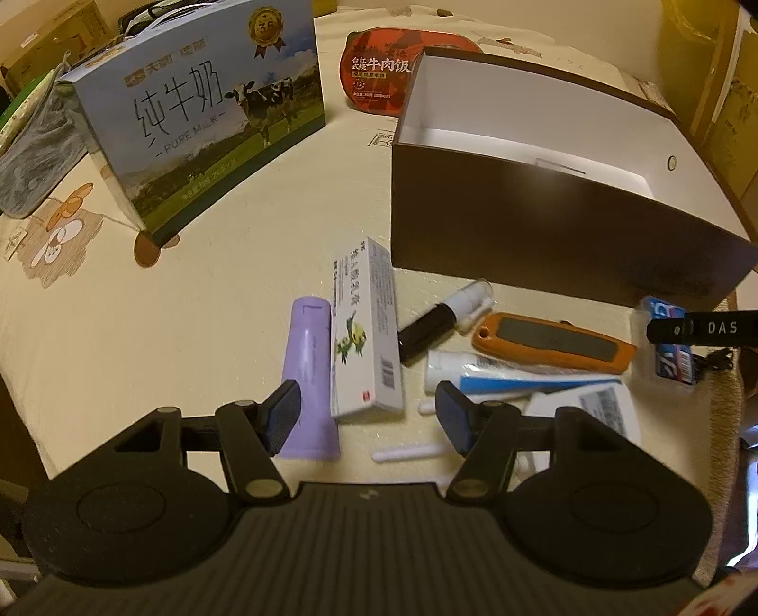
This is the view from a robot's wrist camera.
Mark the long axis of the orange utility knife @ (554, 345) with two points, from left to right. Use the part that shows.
(474, 329) and (633, 360)

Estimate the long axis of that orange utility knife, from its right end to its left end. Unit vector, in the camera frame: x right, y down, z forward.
[-0.98, -0.20, 0.10]

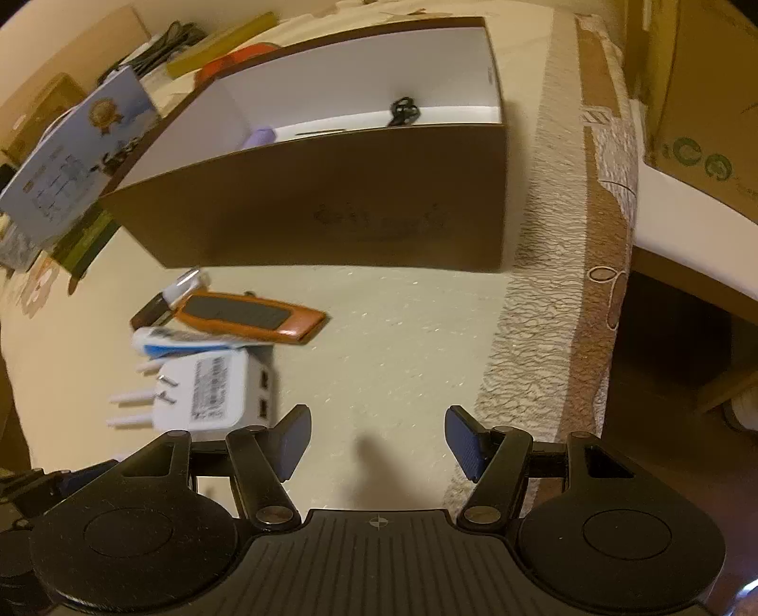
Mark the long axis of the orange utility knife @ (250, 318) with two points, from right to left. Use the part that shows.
(325, 330) and (175, 306)

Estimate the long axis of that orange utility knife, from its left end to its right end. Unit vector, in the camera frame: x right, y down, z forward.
[0.96, 0.12, -0.26]

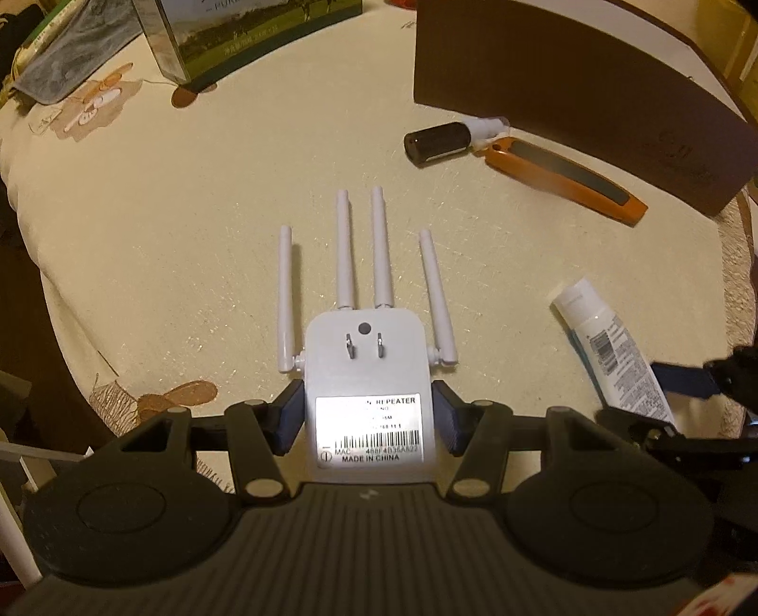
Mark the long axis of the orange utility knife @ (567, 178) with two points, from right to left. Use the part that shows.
(643, 217) and (486, 146)

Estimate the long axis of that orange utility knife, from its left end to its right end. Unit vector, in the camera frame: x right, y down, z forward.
[0.93, 0.34, -0.11]

